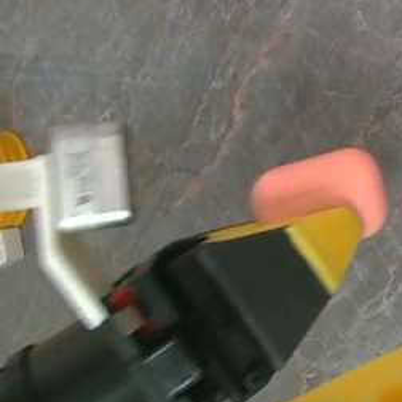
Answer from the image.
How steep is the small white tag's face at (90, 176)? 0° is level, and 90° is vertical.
56°.
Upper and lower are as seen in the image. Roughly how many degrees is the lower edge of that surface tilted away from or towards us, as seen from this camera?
3° towards.
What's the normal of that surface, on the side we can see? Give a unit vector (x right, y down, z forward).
(-0.01, -0.02, -1.00)
